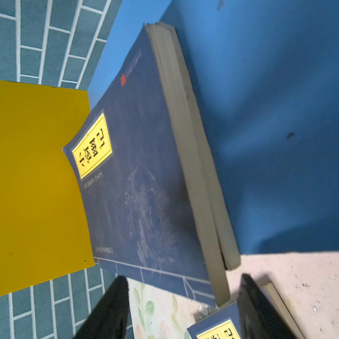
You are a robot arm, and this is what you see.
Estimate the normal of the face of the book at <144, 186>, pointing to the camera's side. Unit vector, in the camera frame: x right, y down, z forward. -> (-0.82, 0.13, -0.56)
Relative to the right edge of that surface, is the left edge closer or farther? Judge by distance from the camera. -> Farther
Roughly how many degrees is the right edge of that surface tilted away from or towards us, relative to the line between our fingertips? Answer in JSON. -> {"direction": "towards", "degrees": 53}
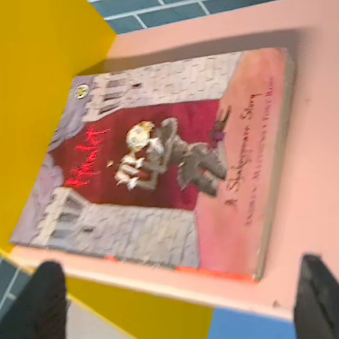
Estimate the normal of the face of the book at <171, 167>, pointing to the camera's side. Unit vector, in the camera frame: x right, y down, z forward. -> (-0.55, -0.43, -0.72)
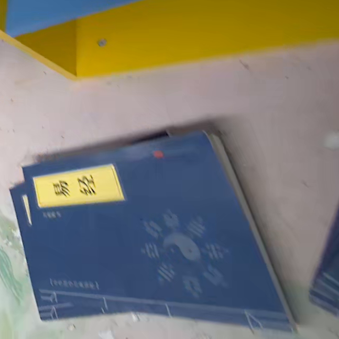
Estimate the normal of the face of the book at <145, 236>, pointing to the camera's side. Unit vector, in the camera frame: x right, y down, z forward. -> (-0.36, -0.09, -0.93)
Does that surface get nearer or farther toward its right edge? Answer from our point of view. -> Nearer
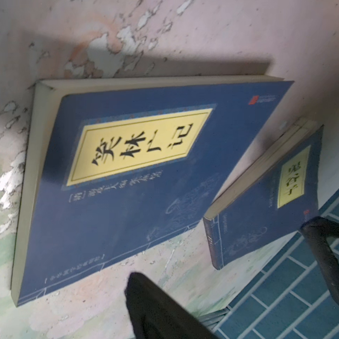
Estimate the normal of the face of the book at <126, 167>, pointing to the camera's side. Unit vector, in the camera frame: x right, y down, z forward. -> (0.76, 0.53, -0.38)
